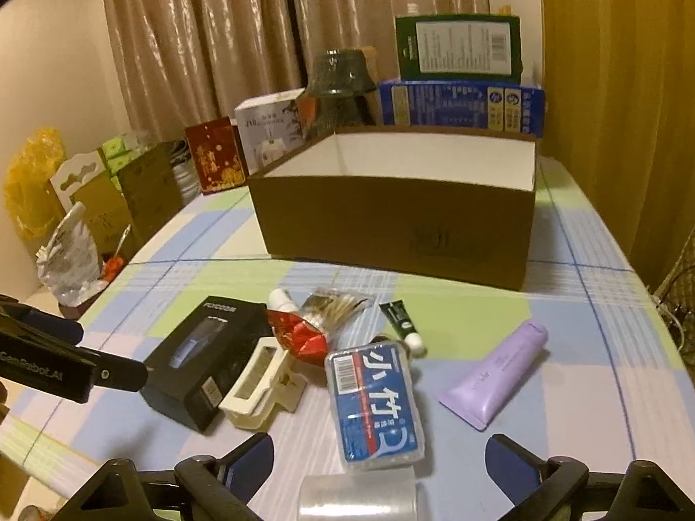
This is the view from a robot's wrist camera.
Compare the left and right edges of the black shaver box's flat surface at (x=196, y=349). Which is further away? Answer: left
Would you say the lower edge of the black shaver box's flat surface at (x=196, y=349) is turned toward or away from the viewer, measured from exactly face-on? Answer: toward
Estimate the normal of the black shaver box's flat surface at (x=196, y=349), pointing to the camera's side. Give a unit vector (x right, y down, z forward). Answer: x=-0.11, y=-0.85, z=-0.51
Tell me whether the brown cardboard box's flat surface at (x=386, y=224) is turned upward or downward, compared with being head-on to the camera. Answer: down
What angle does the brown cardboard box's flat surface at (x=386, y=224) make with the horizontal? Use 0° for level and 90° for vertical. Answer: 88°
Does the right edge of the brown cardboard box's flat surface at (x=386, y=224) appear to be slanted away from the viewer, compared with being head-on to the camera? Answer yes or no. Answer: no
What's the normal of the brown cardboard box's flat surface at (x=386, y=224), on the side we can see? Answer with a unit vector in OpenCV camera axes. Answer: x=-0.42, y=0.55, z=-0.72
